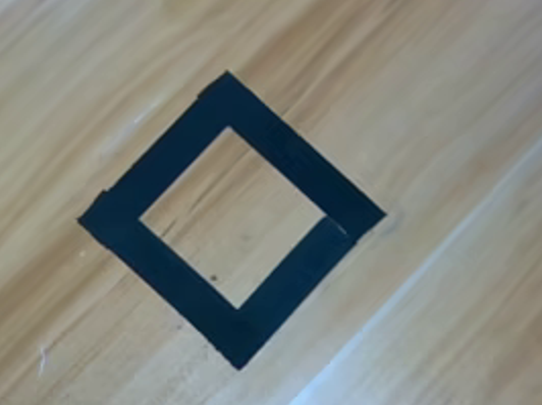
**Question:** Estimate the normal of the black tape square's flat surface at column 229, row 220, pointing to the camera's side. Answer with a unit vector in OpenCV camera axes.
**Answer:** [0.18, -0.36, -0.92]

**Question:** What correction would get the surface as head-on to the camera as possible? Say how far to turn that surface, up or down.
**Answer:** Turn it down by 20°.

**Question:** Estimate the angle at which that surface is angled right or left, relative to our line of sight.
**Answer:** Right by 8°.

